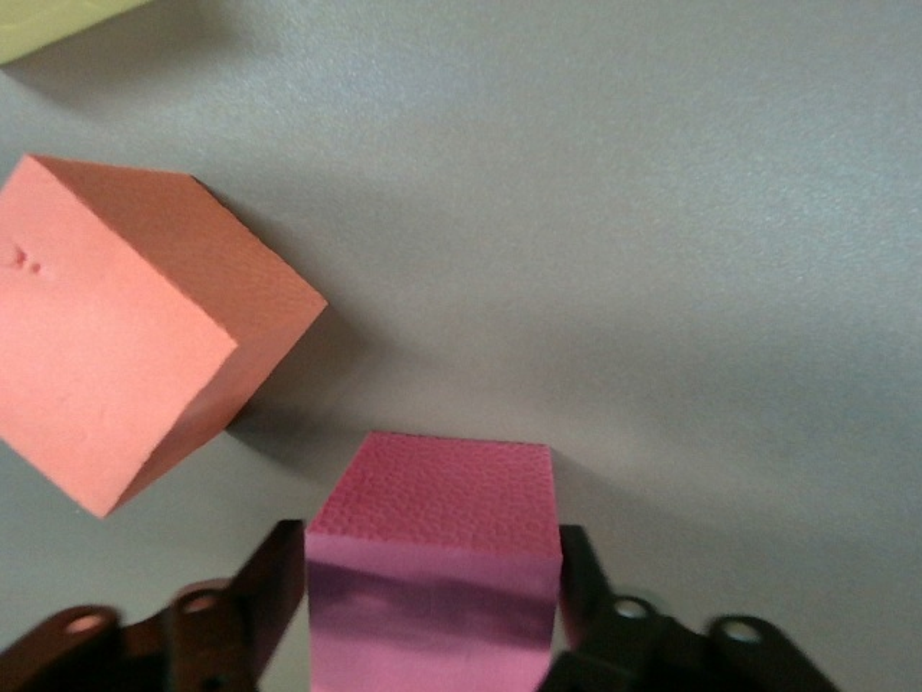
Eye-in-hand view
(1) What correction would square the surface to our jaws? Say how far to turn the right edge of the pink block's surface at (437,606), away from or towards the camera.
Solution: Turn it away from the camera by 3 degrees.
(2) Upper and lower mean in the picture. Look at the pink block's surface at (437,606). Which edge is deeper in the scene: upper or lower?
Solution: The lower edge.
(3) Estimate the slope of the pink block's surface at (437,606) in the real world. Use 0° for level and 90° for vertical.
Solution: 3 degrees.
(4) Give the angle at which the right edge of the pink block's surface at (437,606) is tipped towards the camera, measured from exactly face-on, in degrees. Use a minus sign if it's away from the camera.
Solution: 8
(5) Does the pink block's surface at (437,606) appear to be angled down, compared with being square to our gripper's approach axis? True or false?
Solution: True.
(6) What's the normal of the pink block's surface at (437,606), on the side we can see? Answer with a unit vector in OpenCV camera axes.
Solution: (-0.07, 0.26, -0.96)
